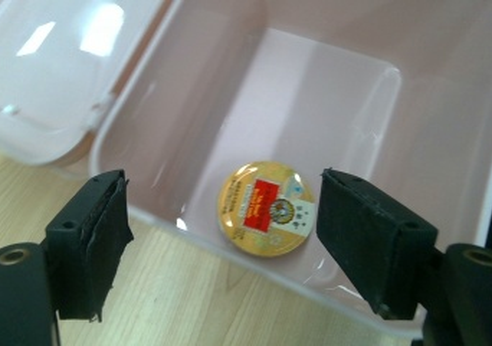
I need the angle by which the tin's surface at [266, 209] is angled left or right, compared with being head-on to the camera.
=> Right by 7 degrees
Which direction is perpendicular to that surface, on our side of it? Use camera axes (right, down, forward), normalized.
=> x=0.05, y=-0.24, z=-0.97
